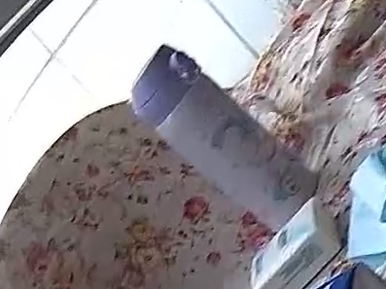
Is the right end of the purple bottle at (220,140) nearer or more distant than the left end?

More distant.

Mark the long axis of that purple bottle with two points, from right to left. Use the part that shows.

(300,211) and (144,67)

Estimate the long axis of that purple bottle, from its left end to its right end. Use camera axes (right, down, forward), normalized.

[0.76, 0.63, 0.17]

